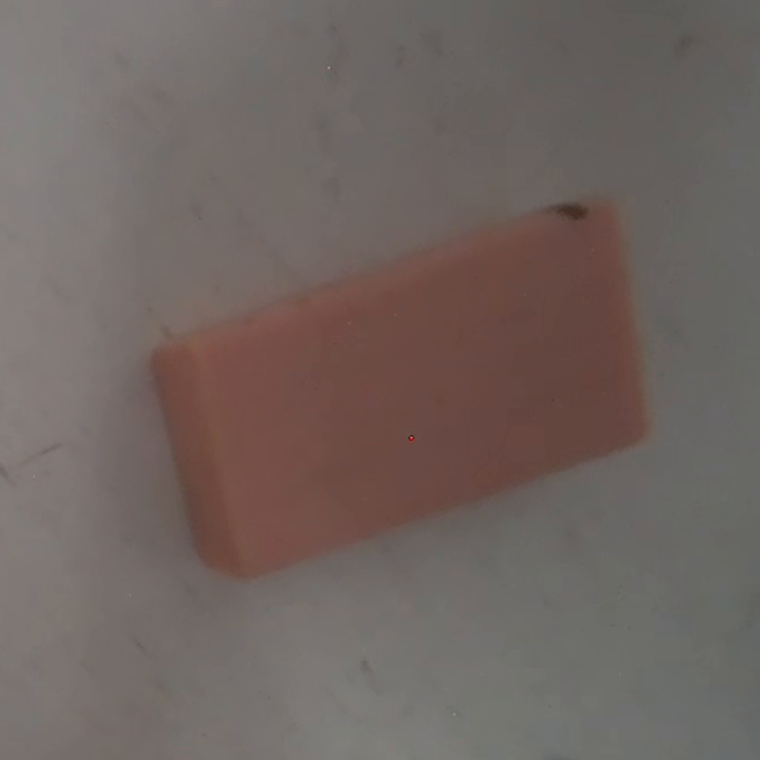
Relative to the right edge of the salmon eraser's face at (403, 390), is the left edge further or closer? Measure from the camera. closer
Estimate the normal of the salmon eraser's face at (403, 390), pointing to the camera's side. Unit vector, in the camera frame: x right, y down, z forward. [0.58, 0.02, -0.81]
